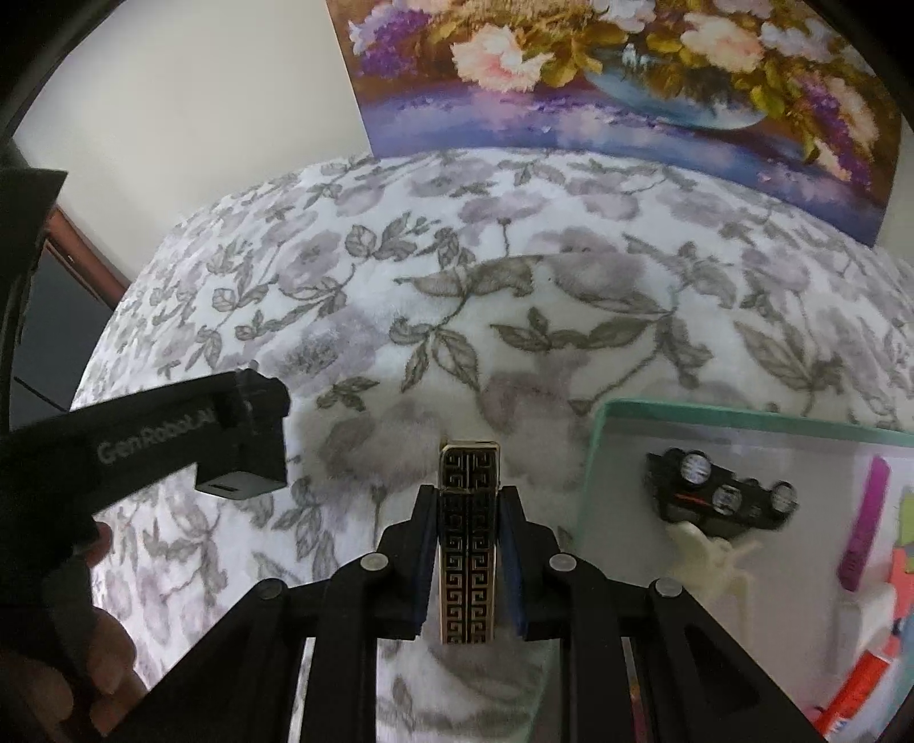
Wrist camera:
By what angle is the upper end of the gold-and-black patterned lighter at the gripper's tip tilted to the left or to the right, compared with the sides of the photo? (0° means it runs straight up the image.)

0°

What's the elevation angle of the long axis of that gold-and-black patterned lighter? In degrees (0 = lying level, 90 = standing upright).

24°

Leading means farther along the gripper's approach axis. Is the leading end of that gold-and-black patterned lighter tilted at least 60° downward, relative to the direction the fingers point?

no

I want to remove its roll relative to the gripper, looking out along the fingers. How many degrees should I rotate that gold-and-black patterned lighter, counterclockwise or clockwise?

0°

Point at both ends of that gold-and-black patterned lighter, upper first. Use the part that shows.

[467, 441] and [467, 644]

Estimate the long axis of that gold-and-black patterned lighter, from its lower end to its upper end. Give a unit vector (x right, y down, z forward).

(0.00, -1.00, 0.09)

